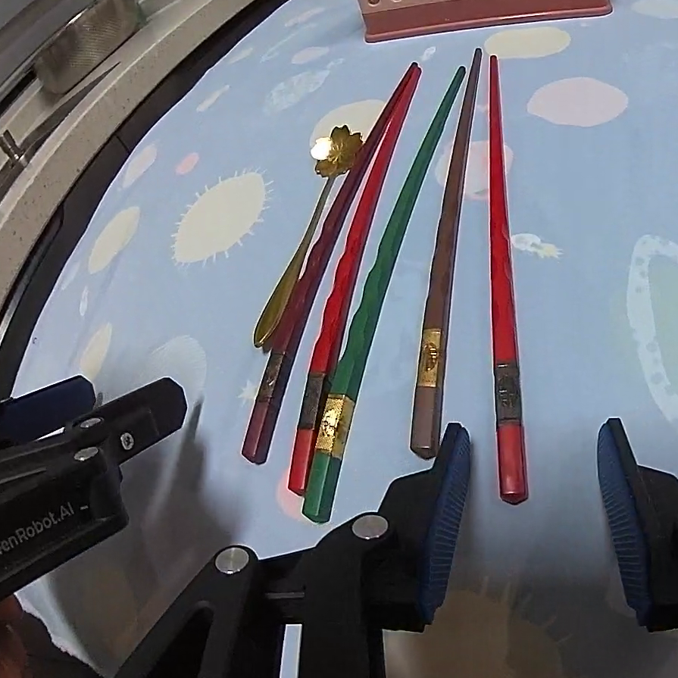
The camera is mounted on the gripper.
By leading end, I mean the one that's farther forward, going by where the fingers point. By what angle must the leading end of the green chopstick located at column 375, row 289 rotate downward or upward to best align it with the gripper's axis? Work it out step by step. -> Ends: upper column 464, row 66; lower column 313, row 521
Axis, lower to upper (right, down, forward): x=0.29, y=-0.86, z=0.41
Fingers: x=0.39, y=-0.29, z=0.87
Result: Turn it downward by 43 degrees
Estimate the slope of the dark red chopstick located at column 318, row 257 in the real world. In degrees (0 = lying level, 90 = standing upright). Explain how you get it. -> Ends: upper column 415, row 64; lower column 251, row 462
Axis, lower to upper (right, down, forward): x=0.27, y=-0.87, z=0.41
Up: x=-0.43, y=-0.49, z=-0.76
Result: 0 degrees
